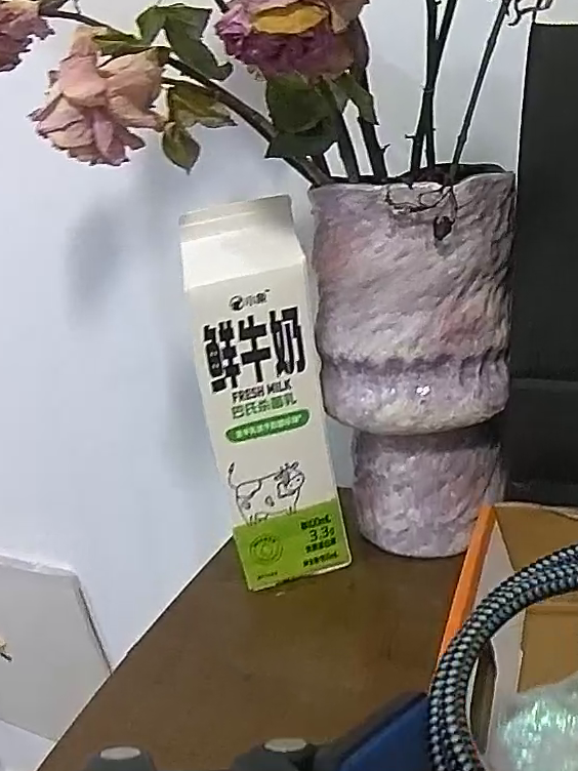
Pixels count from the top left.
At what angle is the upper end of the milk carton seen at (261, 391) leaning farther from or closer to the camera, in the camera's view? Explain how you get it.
Ends: upper (238, 203); lower (301, 578)
Axis, lower to upper (right, down, forward): x=-0.17, y=-0.95, z=-0.26
Result: 16 degrees closer to the camera.
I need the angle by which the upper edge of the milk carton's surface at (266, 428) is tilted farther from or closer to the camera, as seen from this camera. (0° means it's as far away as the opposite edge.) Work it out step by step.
Normal (right, down, forward): x=0.13, y=0.27, z=-0.95
Result: 19 degrees closer to the camera.
